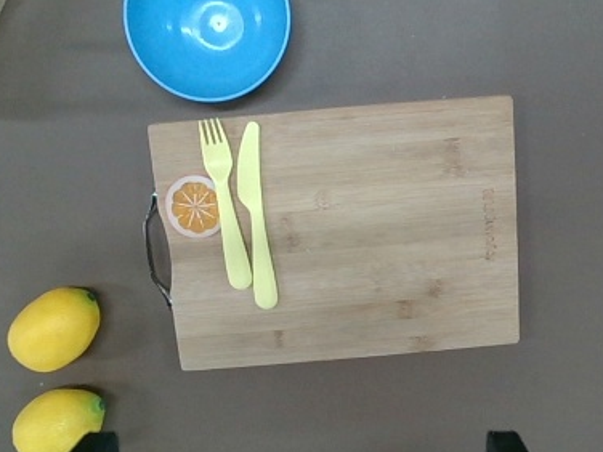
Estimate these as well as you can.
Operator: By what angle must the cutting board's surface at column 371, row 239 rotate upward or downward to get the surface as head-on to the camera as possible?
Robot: Turn it 13 degrees upward.
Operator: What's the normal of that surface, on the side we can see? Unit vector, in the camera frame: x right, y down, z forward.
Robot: x=-0.03, y=0.20, z=-0.98
